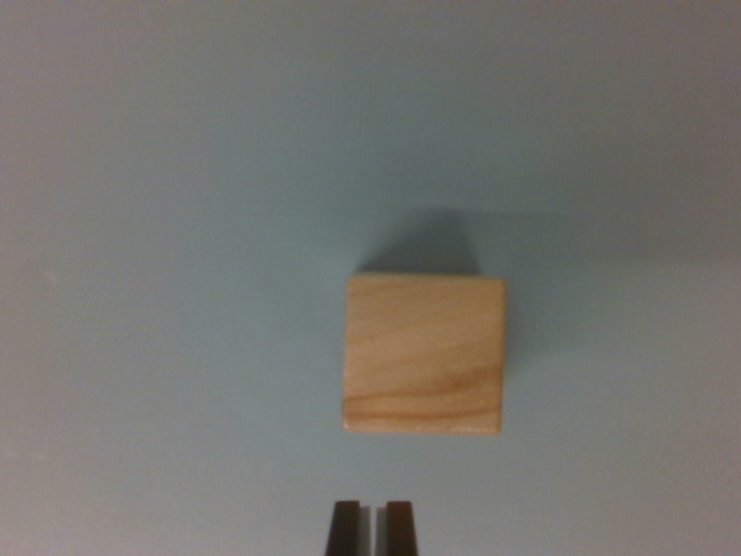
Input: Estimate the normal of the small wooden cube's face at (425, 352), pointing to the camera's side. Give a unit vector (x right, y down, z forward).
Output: (-0.01, 0.04, -1.00)
